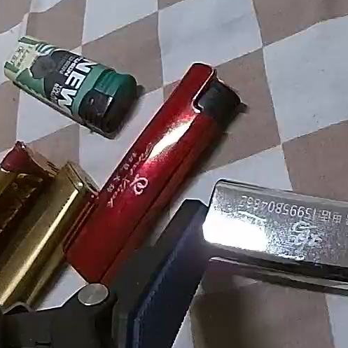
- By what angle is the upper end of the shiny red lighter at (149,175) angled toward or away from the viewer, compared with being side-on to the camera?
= Toward the viewer by 5 degrees
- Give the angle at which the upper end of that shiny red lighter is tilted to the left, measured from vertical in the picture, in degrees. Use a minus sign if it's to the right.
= -36
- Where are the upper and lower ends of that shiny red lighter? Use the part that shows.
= (224,78) and (81,275)
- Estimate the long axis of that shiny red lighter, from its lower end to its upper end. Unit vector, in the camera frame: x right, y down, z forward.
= (0.60, -0.80, -0.05)
